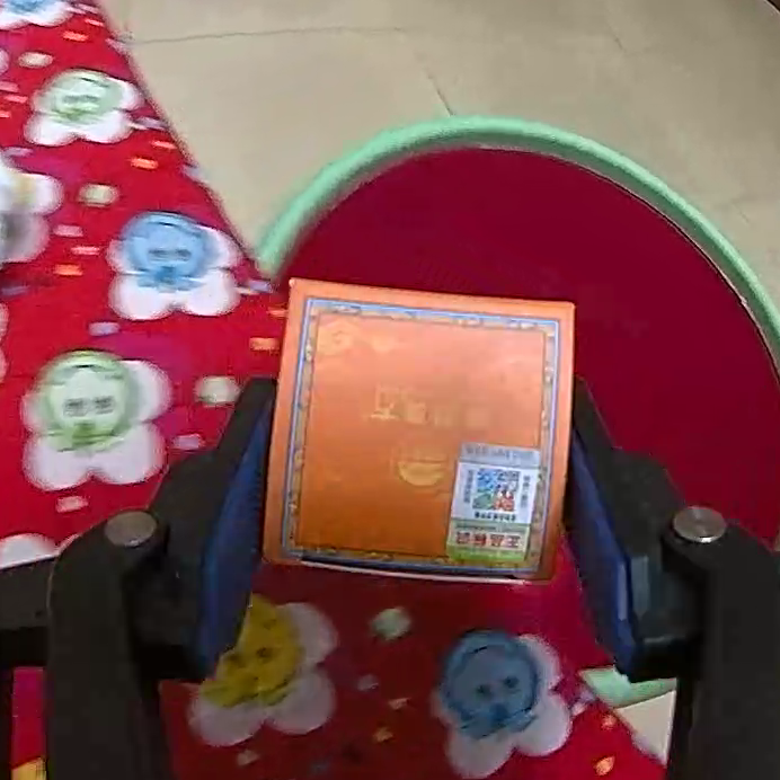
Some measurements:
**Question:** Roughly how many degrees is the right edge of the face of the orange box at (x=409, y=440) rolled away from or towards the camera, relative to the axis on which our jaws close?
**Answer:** 0 degrees

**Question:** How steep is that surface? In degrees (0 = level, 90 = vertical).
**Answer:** 20 degrees

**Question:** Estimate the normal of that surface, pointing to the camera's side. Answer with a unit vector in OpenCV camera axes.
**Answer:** [-0.03, -0.16, -0.99]

